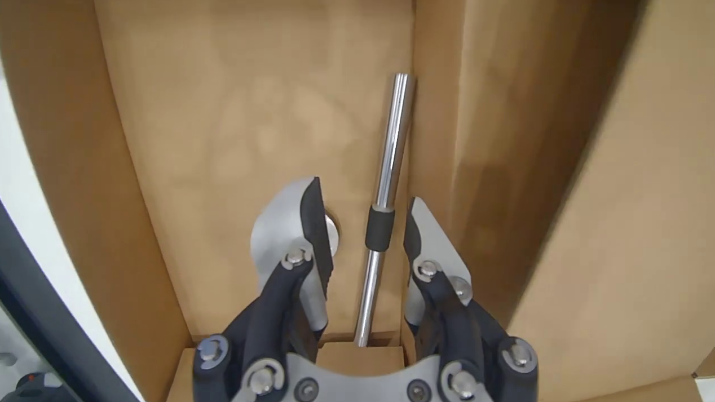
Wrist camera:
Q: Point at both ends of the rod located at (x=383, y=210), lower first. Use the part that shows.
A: (x=359, y=346) and (x=406, y=73)
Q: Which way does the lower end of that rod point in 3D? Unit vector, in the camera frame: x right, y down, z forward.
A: (-0.12, 0.92, 0.37)
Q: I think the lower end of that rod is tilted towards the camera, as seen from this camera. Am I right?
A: No.
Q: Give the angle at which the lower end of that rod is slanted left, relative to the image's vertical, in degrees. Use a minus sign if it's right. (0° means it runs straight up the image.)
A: 10
